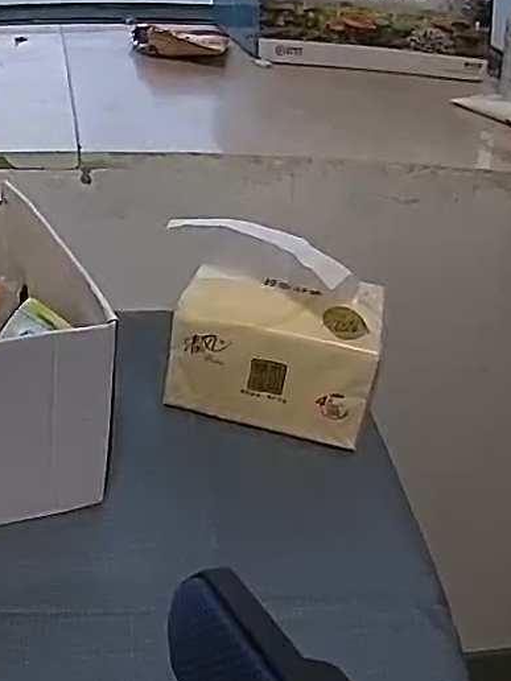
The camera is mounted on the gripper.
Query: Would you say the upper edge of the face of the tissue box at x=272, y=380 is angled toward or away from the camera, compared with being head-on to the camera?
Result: toward the camera
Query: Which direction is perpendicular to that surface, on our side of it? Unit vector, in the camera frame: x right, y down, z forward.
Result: (-0.16, 0.48, -0.86)
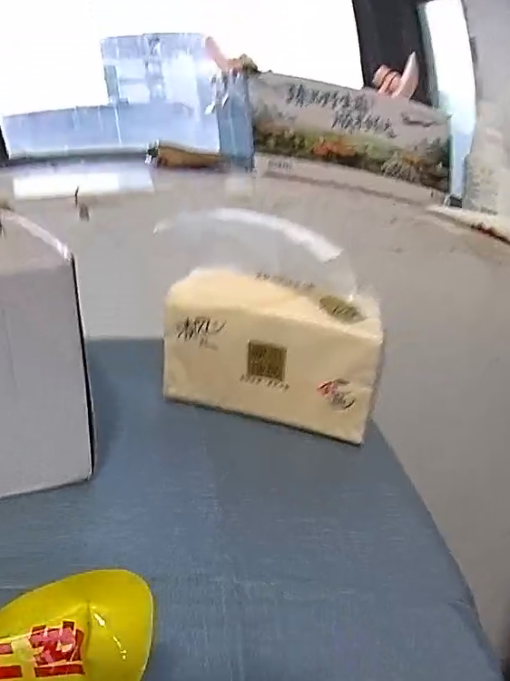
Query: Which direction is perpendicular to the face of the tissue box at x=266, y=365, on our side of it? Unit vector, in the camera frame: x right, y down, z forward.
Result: (-0.18, 0.32, -0.93)
